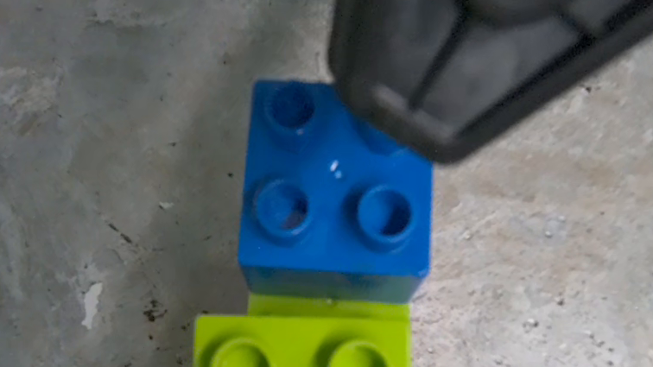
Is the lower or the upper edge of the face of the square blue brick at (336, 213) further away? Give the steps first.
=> Normal (right, down, forward): [0.08, -0.27, -0.96]
Result: Upper
